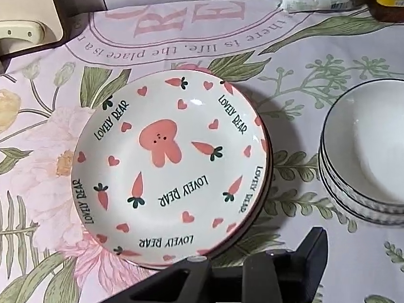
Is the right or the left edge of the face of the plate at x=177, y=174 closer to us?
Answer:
the right edge
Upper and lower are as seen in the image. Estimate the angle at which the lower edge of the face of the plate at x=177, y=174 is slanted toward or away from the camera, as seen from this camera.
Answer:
25 degrees toward the camera
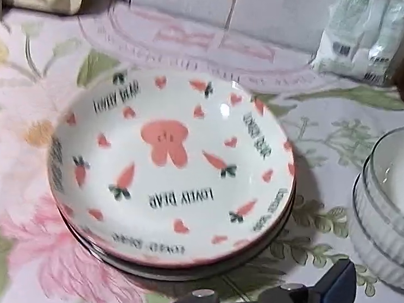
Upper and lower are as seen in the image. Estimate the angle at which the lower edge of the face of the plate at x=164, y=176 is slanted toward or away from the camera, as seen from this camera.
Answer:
41 degrees toward the camera
